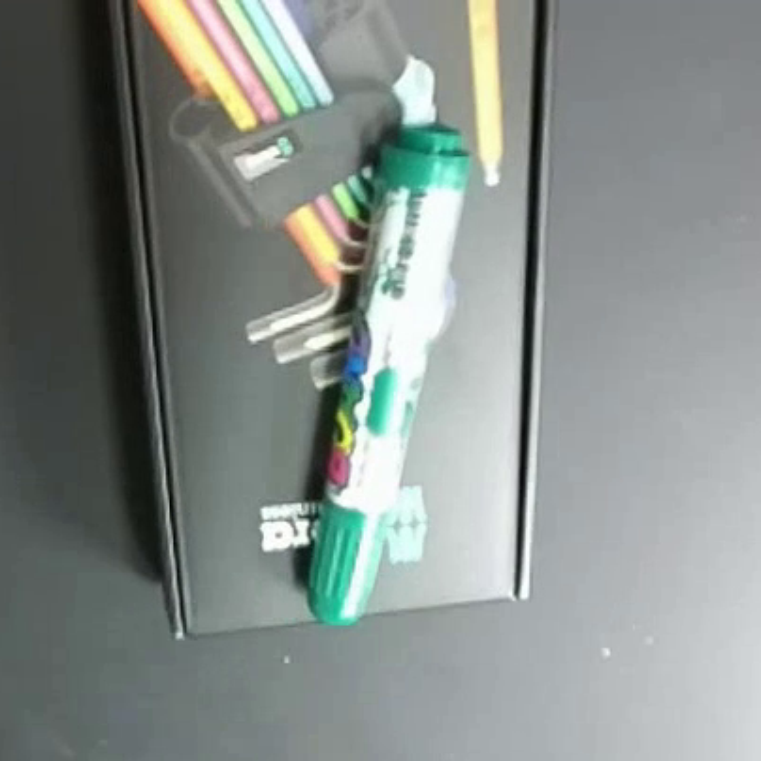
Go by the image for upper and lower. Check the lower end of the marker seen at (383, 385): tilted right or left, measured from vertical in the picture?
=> Left
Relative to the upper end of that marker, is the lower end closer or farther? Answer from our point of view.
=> Farther
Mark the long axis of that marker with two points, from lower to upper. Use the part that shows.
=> (332, 624) and (439, 125)
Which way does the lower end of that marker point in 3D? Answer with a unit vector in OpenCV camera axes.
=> (-0.18, 0.95, 0.27)
